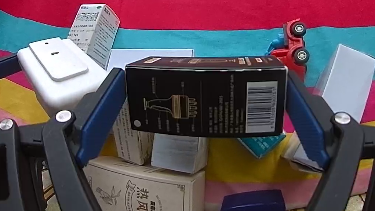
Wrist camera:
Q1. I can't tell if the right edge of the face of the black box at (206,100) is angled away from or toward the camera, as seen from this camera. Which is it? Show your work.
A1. Normal (right, down, forward): [-0.23, 0.29, -0.93]
Result: toward the camera

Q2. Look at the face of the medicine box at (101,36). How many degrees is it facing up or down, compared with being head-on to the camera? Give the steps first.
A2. Normal (right, down, forward): [0.95, 0.08, -0.29]
Result: 2 degrees down

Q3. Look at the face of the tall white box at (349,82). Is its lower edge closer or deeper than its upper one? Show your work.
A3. Normal (right, down, forward): [-0.27, -0.20, -0.94]
Result: closer

